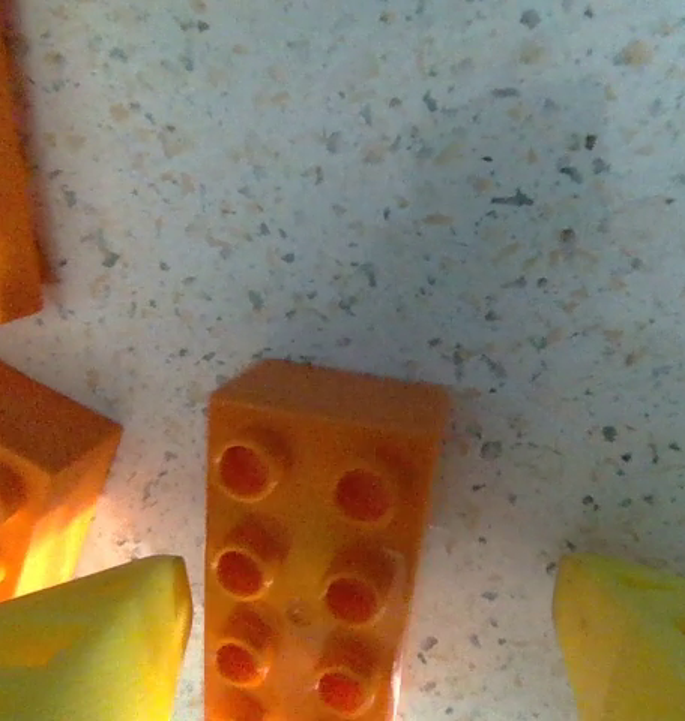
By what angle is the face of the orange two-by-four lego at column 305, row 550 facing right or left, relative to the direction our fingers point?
left by 11 deg
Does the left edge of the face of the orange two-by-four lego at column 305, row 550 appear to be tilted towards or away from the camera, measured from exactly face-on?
away from the camera
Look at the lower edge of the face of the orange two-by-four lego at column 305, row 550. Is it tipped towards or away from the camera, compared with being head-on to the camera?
away from the camera
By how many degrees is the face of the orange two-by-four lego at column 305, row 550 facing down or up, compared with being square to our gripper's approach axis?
up by 8 deg
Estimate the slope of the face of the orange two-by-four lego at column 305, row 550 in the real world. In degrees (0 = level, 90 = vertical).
1 deg
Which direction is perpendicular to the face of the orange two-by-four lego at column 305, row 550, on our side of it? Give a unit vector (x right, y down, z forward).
(-0.23, 0.29, -0.93)
